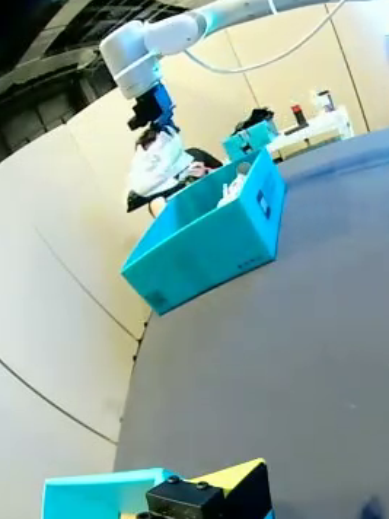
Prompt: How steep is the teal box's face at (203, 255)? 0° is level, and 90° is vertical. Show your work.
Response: Normal (right, down, forward): x=-0.22, y=0.58, z=-0.78
Up: x=-0.60, y=-0.73, z=-0.34
Result: 89°

